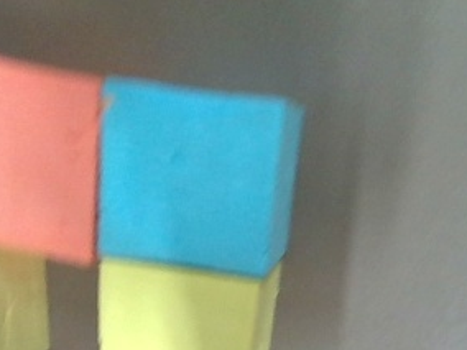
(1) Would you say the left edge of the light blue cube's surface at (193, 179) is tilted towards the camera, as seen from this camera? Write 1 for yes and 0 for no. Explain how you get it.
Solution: Normal (right, down, forward): x=-0.19, y=0.04, z=-0.98
Result: 0
